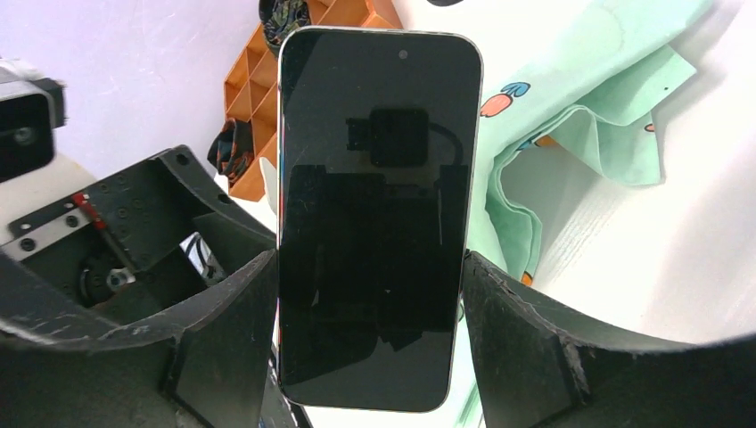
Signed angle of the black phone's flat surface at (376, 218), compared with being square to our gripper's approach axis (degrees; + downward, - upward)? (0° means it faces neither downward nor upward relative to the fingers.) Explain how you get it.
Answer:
Normal (right, down, forward): x=0.03, y=0.16, z=-0.99
Fingers: x=0.00, y=-0.77, z=0.63
Result: -42
